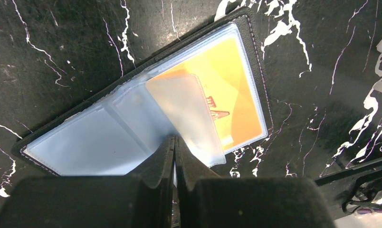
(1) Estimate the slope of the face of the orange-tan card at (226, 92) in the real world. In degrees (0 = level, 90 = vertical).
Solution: 1 deg.
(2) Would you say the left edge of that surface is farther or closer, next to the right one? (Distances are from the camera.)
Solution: Closer.
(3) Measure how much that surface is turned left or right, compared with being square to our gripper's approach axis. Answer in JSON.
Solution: {"direction": "right", "degrees": 16}
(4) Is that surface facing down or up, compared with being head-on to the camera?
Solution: Down.
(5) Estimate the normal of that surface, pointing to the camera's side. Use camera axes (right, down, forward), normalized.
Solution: [0.33, 0.54, -0.78]
